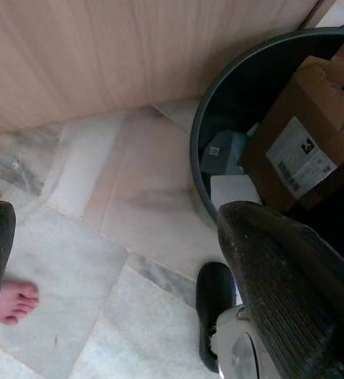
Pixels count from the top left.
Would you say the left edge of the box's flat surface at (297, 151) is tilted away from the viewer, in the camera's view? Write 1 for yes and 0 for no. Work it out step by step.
Normal (right, down, forward): [-0.92, 0.28, -0.28]
Result: 1

